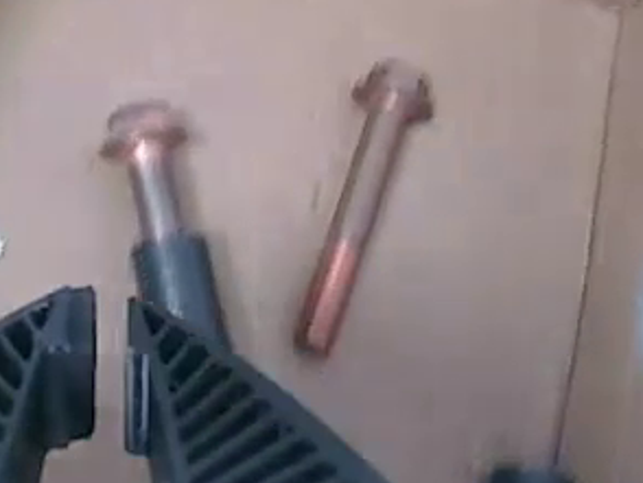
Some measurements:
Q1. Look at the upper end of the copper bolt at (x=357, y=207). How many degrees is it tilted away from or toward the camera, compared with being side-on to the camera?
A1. away by 13 deg

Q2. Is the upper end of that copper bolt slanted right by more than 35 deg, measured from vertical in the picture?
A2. no

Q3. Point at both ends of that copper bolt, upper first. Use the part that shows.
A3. (x=407, y=63) and (x=307, y=352)

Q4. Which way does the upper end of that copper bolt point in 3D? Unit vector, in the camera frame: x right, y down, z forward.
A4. x=0.33, y=-0.93, z=0.17

